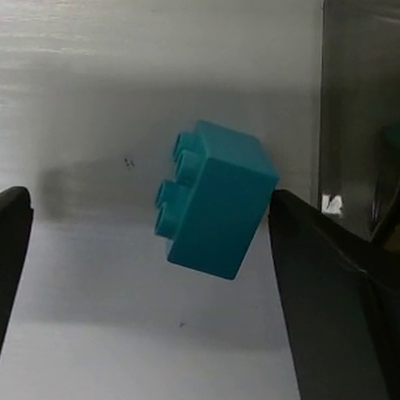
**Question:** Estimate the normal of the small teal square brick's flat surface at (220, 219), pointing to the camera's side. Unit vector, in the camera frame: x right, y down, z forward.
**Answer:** (0.11, 0.46, -0.88)

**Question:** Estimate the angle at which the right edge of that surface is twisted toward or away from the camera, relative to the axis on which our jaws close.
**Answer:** Away by 3 deg.

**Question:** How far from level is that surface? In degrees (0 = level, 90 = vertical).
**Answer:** 3 deg.

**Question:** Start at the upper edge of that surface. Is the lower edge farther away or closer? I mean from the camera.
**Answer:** Farther away.

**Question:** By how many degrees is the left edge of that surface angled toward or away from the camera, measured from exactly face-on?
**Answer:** Toward by 9 deg.

